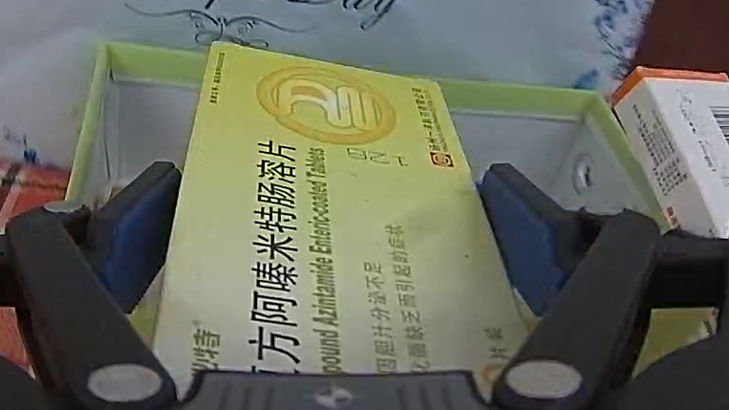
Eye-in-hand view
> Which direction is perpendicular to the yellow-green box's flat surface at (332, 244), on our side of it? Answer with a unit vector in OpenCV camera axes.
x=0.24, y=-0.64, z=-0.73
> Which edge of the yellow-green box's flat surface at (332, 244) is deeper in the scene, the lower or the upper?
the upper edge
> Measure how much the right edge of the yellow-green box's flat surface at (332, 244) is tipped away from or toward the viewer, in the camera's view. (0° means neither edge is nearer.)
away from the viewer by 15°
